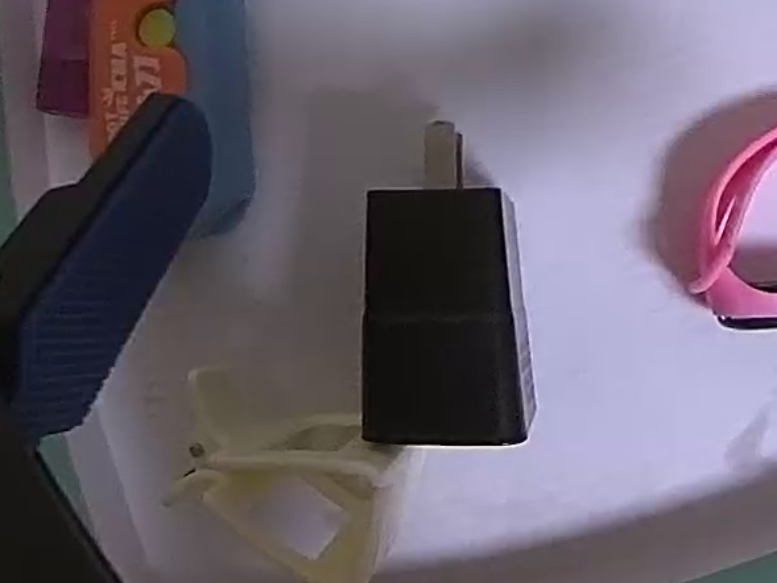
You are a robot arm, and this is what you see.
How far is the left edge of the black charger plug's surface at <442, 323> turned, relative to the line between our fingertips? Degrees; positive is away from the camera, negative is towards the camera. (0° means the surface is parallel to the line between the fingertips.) 2
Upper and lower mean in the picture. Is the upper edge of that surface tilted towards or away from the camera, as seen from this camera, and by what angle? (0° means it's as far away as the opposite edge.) Towards by 3 degrees
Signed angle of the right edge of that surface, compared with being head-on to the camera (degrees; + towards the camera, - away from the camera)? 8
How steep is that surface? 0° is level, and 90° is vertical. 3 degrees
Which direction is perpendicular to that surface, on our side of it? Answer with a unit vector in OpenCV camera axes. (-0.21, 0.01, -0.98)
